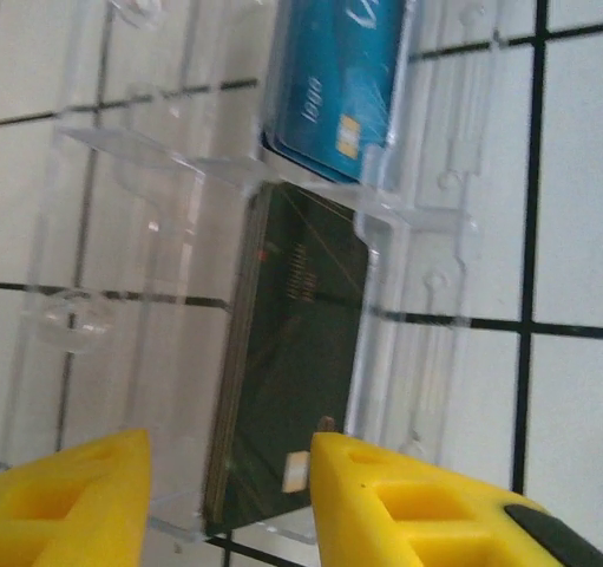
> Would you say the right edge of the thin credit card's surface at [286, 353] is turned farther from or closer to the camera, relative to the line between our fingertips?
Farther
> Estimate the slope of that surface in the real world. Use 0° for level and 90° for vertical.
60°
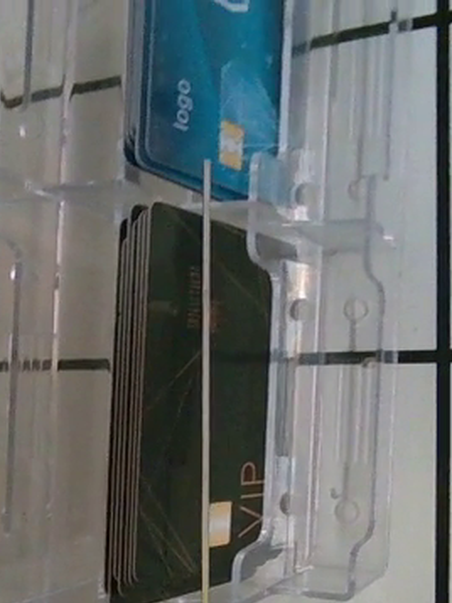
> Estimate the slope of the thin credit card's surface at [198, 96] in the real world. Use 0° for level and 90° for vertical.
62°
